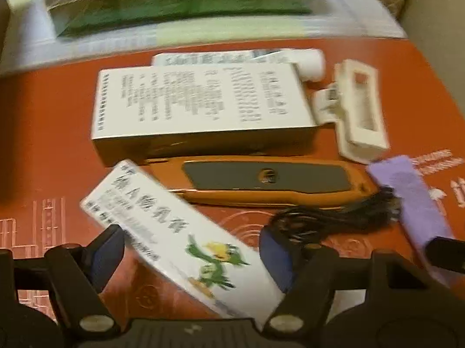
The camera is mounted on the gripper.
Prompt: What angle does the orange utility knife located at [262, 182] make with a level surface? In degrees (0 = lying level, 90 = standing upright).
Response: 3°.

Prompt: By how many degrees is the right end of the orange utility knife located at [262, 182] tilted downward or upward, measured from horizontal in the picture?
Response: Down by 2°.

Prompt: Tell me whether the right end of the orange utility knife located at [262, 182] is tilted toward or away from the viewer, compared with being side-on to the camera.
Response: Away.

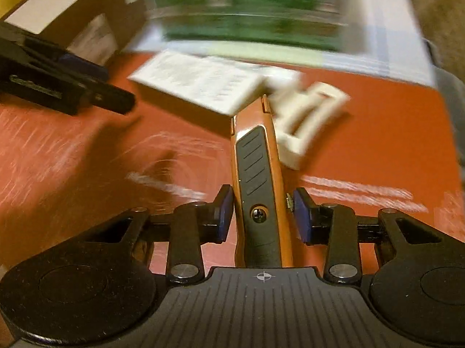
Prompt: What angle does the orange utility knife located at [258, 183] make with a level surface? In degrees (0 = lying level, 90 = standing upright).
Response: 5°.

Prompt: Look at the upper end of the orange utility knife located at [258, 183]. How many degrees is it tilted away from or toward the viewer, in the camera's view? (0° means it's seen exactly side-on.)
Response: Away by 26°.

